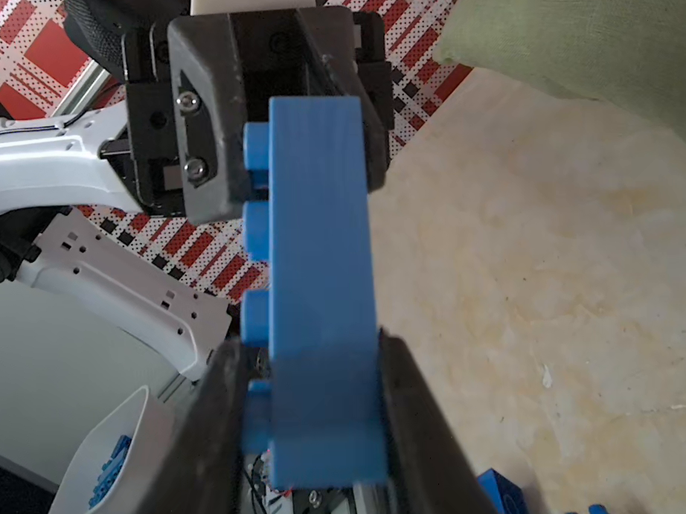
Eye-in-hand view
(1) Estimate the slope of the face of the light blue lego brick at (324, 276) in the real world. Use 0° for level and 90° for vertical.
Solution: 62 deg.
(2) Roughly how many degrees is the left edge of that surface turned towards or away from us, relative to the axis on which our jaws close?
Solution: 3 deg towards.
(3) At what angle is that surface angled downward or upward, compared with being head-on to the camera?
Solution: 8 deg up.
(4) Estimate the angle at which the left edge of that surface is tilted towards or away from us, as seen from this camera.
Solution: 5 deg towards.
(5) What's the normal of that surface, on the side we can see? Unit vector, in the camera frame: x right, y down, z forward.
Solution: (0.12, -0.17, -0.98)
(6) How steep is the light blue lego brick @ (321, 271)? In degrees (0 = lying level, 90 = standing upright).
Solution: 28 deg.
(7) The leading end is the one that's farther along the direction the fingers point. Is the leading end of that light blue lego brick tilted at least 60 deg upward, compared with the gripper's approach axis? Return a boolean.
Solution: False
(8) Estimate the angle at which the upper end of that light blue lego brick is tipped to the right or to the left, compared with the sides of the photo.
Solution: 2 deg left.
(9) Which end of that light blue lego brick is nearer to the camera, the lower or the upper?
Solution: Lower.
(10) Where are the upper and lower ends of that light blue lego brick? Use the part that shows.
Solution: (315, 96) and (329, 486)
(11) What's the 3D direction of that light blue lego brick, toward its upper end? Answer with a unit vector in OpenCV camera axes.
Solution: (-0.05, -0.99, 0.16)
